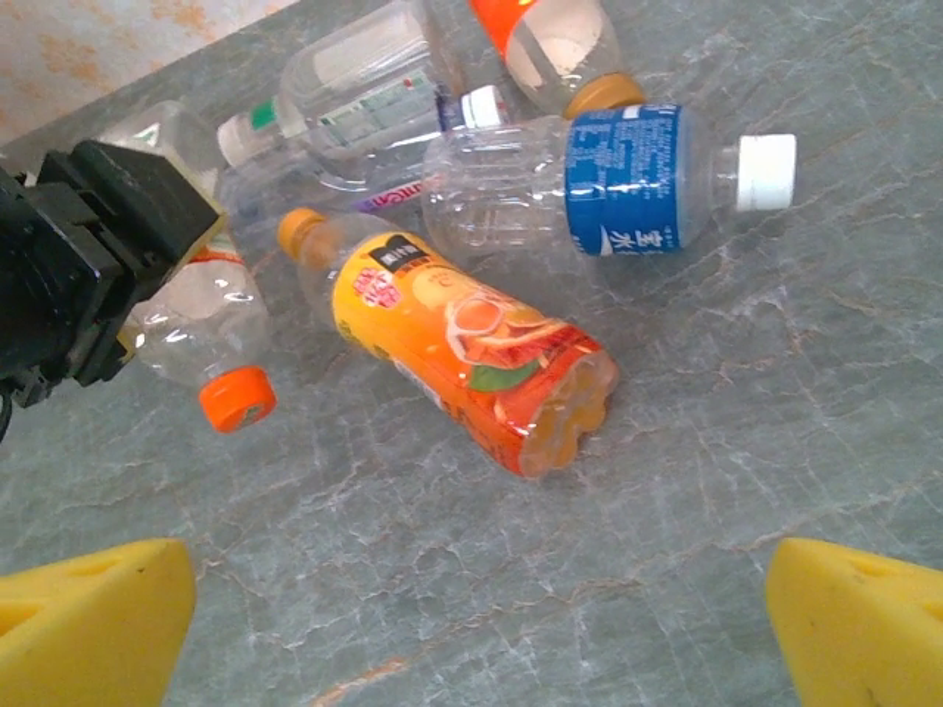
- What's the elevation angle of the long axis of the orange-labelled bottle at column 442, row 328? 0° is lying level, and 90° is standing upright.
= 0°
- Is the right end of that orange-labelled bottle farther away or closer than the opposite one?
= closer
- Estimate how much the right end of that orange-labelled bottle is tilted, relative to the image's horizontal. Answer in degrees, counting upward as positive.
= -37
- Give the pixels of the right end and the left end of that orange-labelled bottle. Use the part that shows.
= column 590, row 439 and column 289, row 212
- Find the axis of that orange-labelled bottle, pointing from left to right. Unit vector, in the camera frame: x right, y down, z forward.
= [0.68, 0.52, -0.52]
